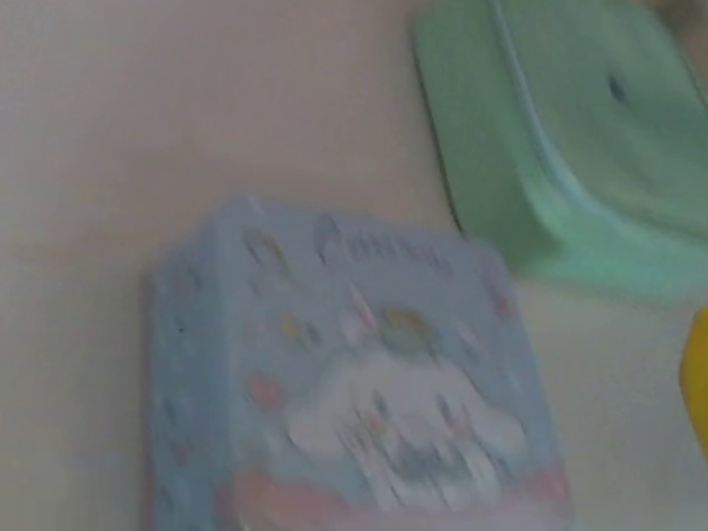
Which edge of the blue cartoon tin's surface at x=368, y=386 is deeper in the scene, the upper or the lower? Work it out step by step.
Normal (right, down, forward): (0.61, -0.35, -0.71)
Result: The upper edge
